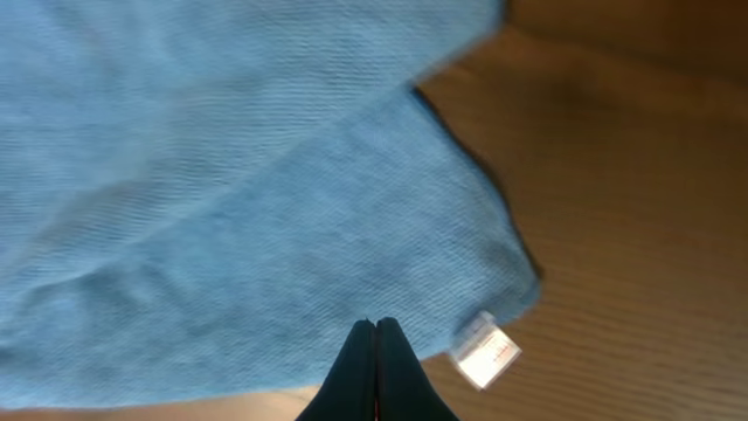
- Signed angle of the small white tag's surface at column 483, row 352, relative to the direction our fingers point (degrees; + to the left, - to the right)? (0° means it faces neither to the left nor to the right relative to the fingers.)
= 6
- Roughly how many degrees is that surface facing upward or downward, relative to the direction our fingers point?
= 12 degrees upward
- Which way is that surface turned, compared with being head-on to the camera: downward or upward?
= downward
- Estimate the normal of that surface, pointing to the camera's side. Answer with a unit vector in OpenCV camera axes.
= [-0.09, 0.22, -0.97]
